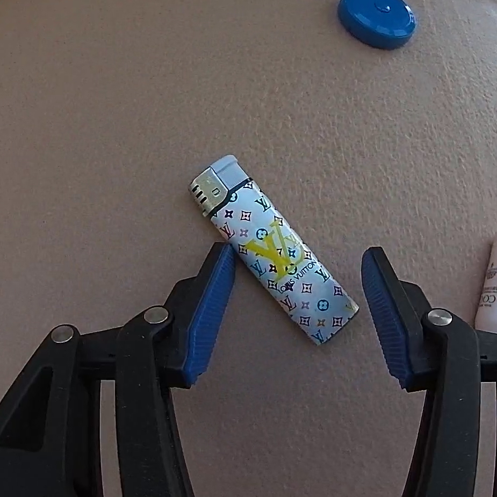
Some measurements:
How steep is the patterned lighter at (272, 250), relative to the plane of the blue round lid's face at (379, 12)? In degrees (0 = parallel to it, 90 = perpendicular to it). 1°
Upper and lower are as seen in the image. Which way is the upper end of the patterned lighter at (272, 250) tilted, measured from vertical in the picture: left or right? Left
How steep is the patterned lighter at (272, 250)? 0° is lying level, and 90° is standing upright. 1°
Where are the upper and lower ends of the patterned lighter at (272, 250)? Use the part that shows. (208, 166) and (339, 330)
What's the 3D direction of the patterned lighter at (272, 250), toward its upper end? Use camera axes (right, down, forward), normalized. (-0.61, -0.79, 0.04)
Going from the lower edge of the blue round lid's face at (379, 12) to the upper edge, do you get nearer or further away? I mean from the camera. Further away
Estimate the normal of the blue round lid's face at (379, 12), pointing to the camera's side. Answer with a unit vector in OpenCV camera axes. (0.07, -0.12, -0.99)
